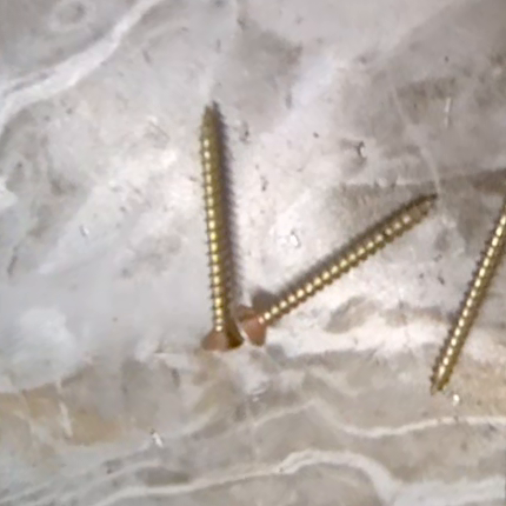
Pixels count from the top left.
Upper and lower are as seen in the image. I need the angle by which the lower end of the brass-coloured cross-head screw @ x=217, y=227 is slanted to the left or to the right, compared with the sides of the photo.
4 deg to the right

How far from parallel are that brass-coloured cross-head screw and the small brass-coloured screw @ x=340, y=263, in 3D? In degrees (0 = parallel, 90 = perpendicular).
57 deg

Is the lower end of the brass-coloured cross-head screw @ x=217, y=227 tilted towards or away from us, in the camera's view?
away from us

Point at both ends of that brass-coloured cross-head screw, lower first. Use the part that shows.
x=226, y=350 and x=208, y=104

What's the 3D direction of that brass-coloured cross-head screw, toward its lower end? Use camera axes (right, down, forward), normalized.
(0.07, 0.97, 0.22)

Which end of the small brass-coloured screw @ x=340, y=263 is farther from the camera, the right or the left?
the left end

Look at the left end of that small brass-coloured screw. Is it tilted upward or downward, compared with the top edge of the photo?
downward

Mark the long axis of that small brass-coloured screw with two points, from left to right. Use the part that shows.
x=242, y=333 and x=434, y=196

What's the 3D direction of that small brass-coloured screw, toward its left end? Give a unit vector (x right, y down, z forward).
(-0.74, 0.52, 0.43)

